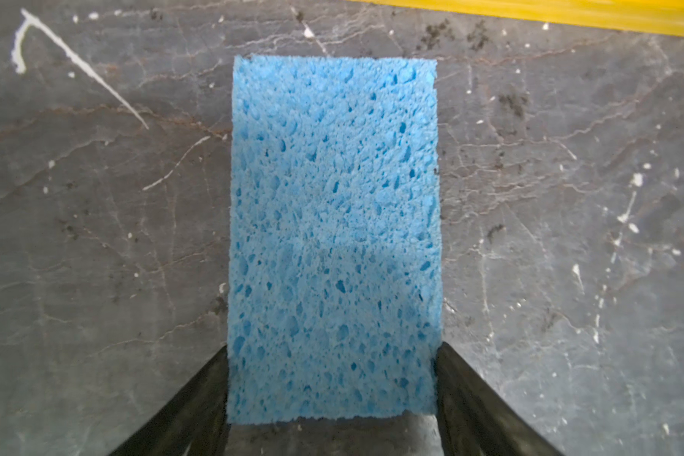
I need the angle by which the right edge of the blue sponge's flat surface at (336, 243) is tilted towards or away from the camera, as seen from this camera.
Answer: 3° away from the camera.
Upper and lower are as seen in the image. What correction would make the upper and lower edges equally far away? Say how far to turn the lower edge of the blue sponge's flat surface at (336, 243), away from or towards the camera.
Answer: 0°.
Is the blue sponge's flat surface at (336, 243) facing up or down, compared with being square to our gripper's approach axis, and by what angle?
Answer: 33° up.
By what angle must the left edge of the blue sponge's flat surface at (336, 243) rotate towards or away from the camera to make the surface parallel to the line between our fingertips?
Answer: Turn it 2° away from the camera.
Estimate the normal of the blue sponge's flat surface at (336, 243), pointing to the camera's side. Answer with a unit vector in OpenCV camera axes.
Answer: [0.08, -0.06, -0.99]
